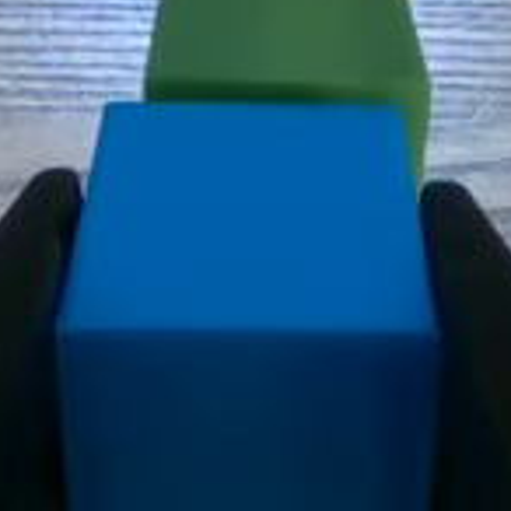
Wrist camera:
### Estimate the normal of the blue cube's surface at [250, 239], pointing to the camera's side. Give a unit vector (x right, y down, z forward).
(0.02, -0.74, -0.68)

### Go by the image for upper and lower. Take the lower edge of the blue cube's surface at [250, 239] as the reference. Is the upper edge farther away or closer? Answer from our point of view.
Farther away

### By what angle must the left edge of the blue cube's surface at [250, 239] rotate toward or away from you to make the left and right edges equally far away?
Turn it 2 degrees away from me

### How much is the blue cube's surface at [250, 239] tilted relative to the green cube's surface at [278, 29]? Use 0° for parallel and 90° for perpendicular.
1 degree

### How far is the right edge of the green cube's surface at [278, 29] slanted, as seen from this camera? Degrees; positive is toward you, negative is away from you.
-1

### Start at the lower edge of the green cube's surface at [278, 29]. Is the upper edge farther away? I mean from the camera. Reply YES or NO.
YES

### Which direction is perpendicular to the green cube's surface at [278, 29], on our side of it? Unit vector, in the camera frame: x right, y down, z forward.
(0.00, -0.75, -0.66)

